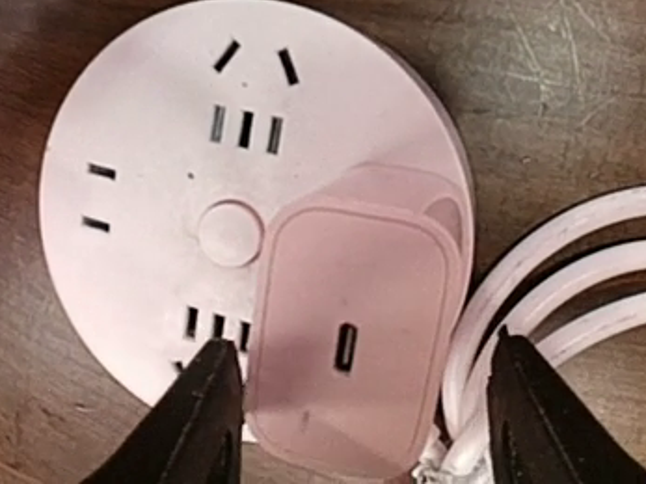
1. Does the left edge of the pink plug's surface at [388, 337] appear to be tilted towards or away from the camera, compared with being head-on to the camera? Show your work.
Normal (right, down, forward): x=-0.23, y=0.22, z=-0.95
Result: away from the camera
